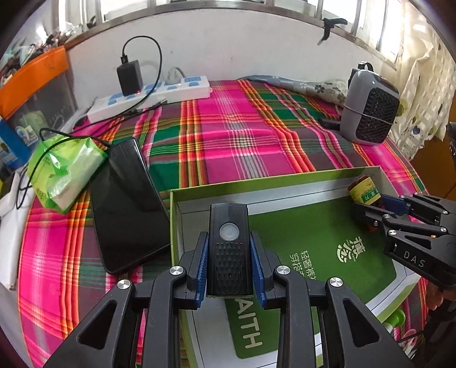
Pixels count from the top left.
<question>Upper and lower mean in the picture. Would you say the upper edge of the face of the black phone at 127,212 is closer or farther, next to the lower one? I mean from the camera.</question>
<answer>farther</answer>
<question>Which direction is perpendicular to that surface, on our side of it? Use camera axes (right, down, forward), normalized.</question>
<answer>(0.05, -0.60, -0.80)</answer>
